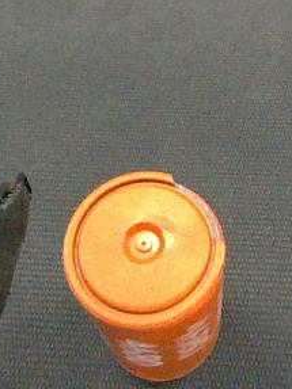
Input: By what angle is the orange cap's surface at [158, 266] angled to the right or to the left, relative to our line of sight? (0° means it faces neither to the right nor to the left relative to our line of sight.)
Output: To the left by 3 degrees
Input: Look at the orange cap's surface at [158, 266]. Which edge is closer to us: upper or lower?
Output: The lower edge
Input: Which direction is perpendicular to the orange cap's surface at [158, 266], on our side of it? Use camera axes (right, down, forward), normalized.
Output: x=-0.06, y=-0.46, z=-0.88
